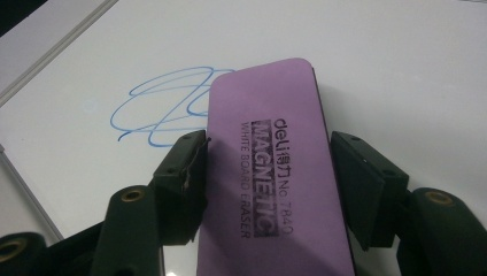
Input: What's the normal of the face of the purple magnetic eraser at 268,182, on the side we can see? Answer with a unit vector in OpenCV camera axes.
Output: x=-0.25, y=-0.43, z=-0.87
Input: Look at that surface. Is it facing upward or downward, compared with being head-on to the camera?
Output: upward
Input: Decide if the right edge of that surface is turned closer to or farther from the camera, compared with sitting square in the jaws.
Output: closer to the camera
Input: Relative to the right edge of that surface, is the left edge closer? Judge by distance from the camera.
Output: no
